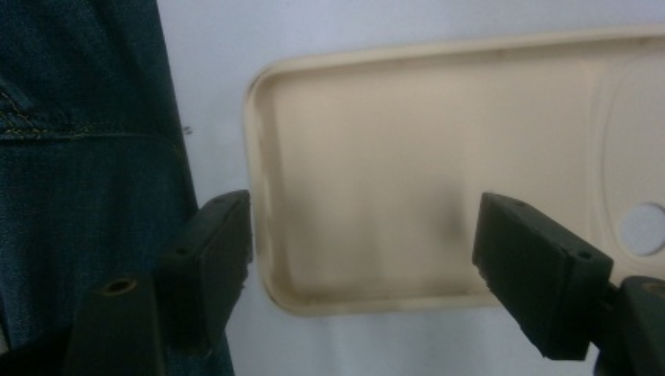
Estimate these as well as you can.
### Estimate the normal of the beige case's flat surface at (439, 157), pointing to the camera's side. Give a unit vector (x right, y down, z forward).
(-0.05, 0.10, -0.99)

